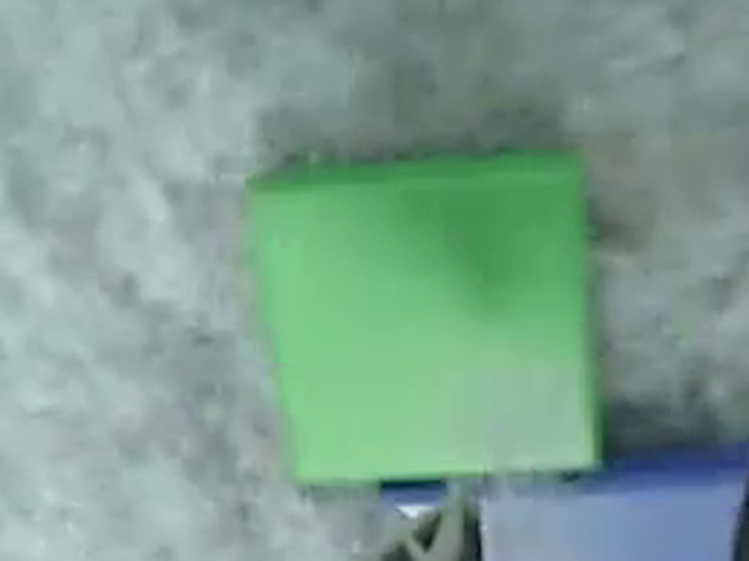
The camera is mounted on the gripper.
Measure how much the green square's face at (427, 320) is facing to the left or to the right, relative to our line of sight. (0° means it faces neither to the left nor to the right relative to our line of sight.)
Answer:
Left by 7°.
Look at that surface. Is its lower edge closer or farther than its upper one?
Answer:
Farther.
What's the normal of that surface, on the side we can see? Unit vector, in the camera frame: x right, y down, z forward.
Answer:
(-0.15, 0.37, -0.92)
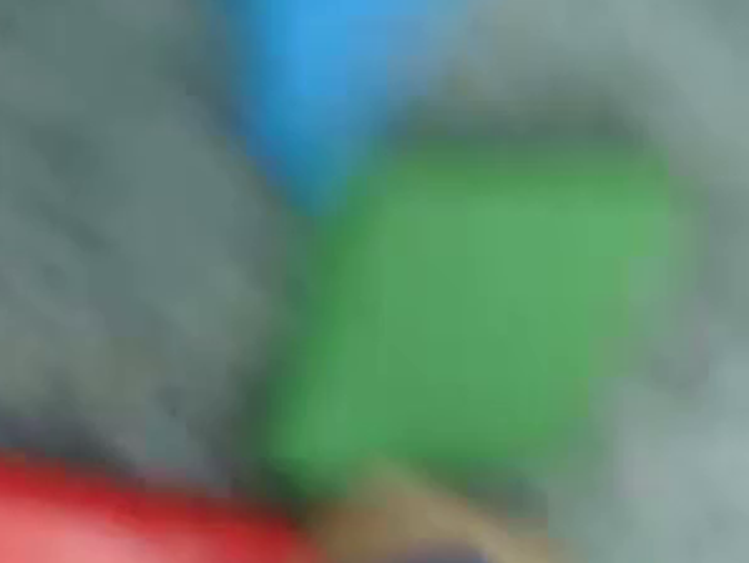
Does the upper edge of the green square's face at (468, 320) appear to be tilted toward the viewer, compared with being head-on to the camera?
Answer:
Yep.
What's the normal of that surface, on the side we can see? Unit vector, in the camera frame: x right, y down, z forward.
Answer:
(0.48, 0.34, -0.81)
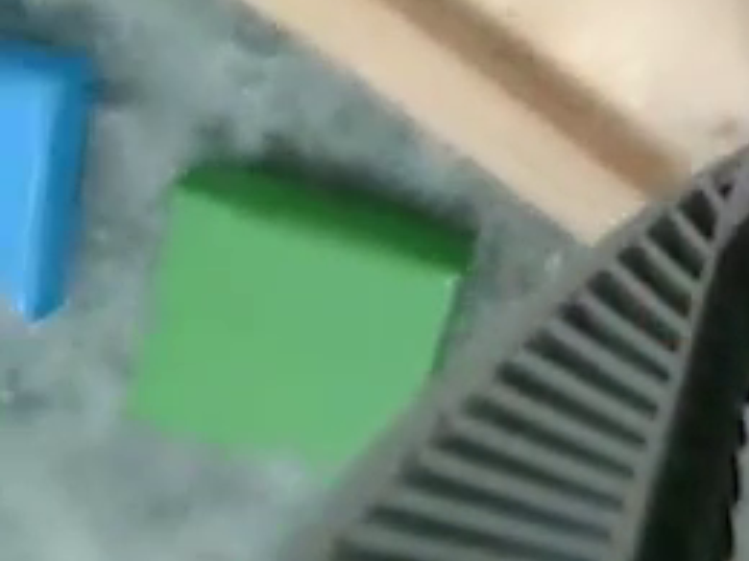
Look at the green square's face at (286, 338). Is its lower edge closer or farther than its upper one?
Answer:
Farther.
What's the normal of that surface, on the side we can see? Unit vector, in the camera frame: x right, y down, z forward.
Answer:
(-0.31, 0.48, -0.82)
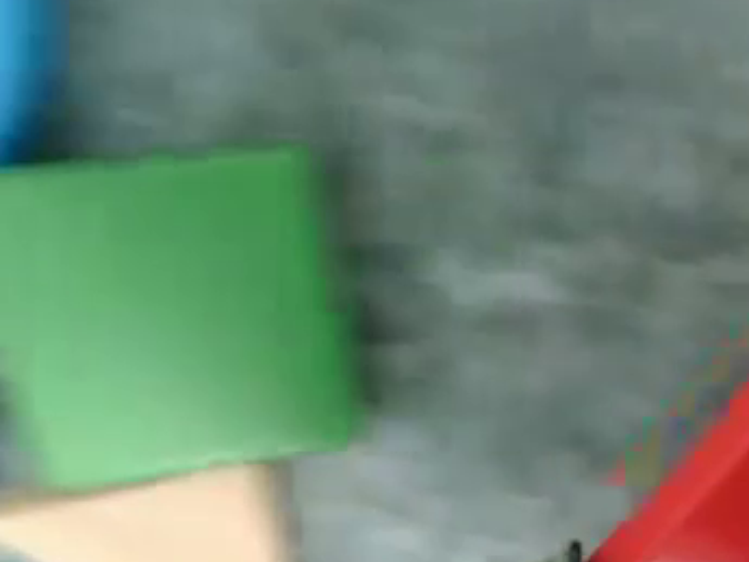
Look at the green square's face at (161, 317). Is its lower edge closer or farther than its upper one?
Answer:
Farther.
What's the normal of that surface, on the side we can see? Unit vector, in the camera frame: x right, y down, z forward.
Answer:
(-0.15, 0.23, -0.96)
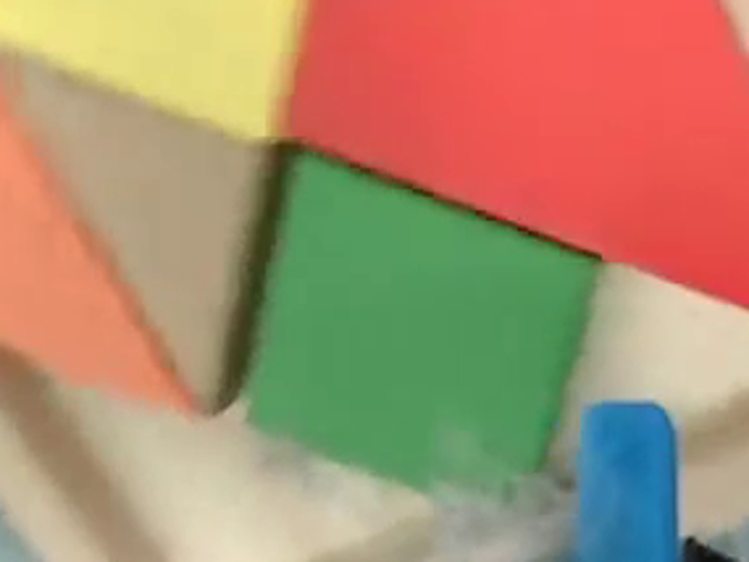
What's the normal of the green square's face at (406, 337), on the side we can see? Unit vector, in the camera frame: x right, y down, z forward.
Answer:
(-0.38, 0.27, -0.88)
